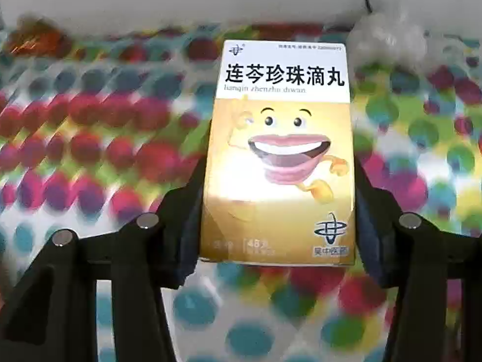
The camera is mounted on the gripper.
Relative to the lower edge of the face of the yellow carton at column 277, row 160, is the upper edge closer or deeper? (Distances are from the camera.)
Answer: deeper
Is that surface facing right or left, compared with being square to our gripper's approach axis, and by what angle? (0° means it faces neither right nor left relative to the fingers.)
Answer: 2° left
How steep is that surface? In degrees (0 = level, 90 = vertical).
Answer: 11°
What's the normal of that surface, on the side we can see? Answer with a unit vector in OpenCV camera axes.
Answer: x=-0.13, y=-0.09, z=-0.99
